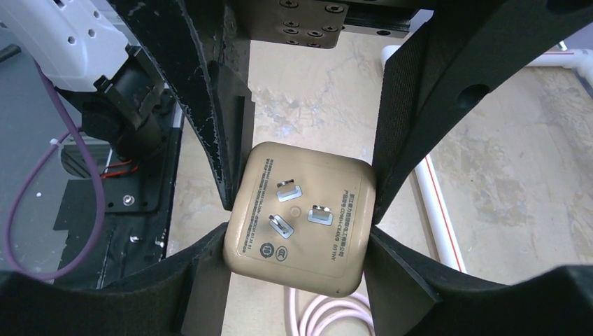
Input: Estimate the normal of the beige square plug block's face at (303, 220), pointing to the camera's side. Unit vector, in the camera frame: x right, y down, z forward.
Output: (-0.06, -0.29, -0.95)
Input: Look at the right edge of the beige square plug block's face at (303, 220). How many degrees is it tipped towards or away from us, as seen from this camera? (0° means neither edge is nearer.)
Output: 2° towards
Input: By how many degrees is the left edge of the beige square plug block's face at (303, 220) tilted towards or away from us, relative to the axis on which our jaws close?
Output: 3° away
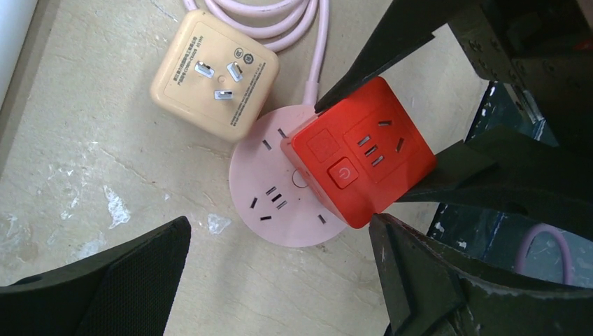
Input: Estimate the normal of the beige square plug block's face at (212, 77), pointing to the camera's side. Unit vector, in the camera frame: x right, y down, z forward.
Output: (0.21, 0.16, -0.96)
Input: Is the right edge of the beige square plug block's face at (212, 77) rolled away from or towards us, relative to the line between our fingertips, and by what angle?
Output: 12° away
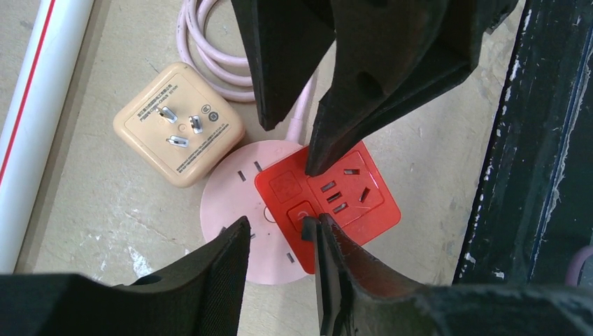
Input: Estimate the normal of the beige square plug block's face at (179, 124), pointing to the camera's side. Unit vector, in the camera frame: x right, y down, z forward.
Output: (0.15, 0.05, -0.99)
